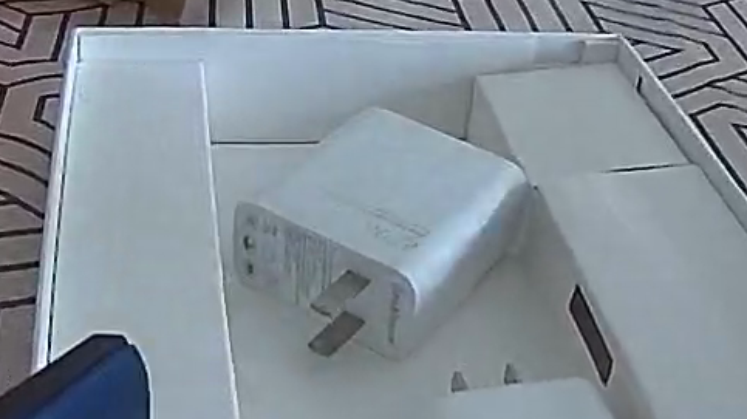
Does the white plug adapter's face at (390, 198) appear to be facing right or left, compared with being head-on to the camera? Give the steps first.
Normal (right, down, forward): [0.08, -0.80, -0.59]
Result: Right
